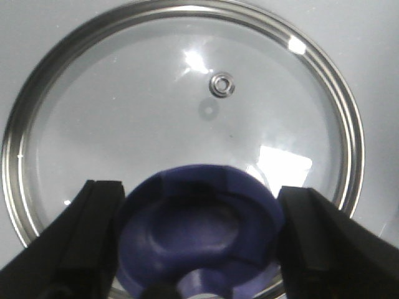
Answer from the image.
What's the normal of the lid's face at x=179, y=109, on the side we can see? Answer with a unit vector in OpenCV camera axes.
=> [0.06, 0.33, -0.94]
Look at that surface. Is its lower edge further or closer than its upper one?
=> further
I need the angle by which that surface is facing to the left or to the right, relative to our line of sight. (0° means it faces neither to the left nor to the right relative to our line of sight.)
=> 0 degrees
